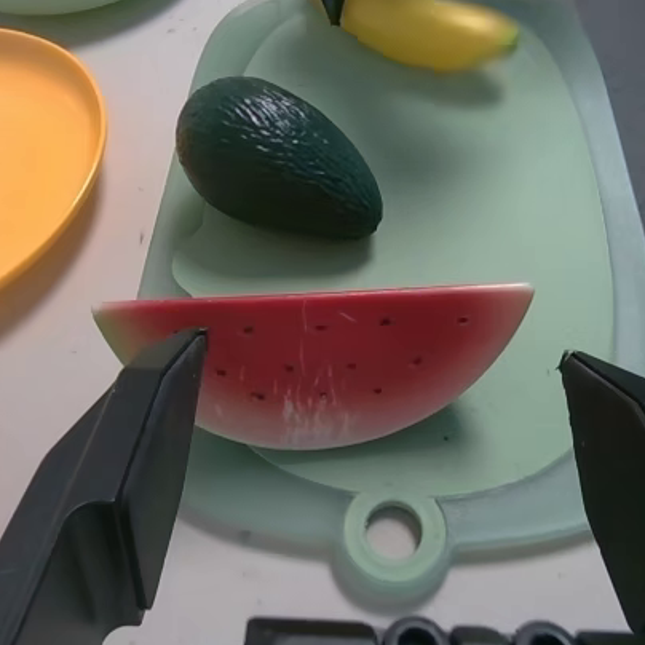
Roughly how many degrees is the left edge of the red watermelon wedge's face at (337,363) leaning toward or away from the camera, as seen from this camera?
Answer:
5° toward
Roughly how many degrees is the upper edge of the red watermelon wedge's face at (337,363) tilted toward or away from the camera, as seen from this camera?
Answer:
38° toward
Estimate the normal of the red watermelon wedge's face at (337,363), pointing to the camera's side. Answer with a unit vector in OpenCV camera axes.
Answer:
[0.06, 0.57, -0.82]
